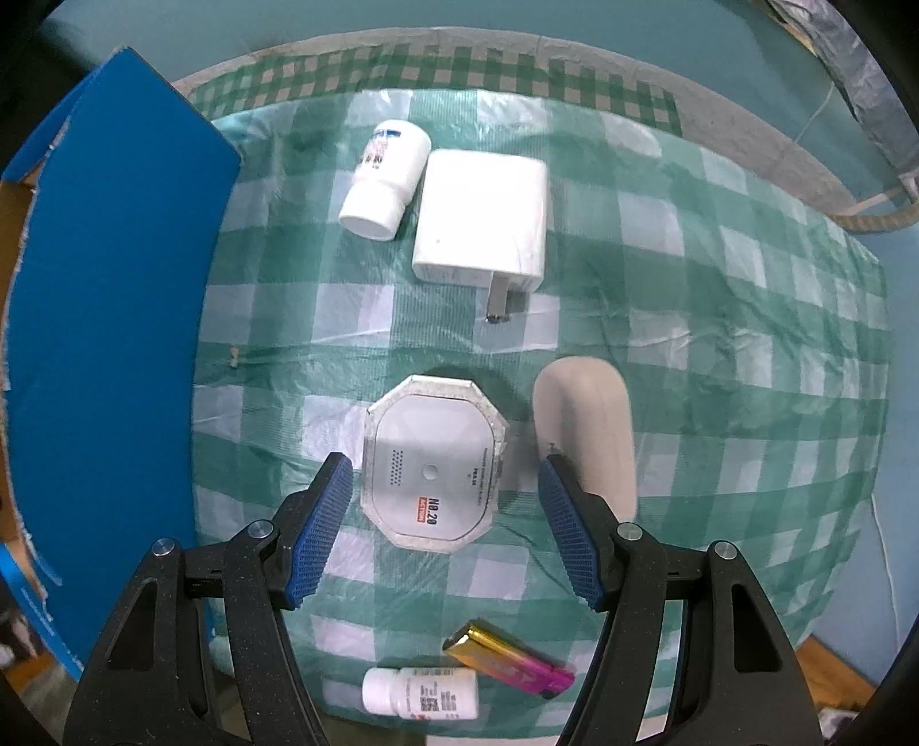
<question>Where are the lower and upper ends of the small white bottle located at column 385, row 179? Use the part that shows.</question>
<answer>column 362, row 236 and column 410, row 122</answer>
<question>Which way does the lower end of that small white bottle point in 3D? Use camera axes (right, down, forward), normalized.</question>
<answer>x=-0.31, y=0.95, z=0.08</answer>
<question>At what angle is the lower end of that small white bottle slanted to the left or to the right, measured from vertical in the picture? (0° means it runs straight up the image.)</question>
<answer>23 degrees to the left.</answer>
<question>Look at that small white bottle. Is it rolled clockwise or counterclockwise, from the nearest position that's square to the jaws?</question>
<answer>Clockwise.</answer>
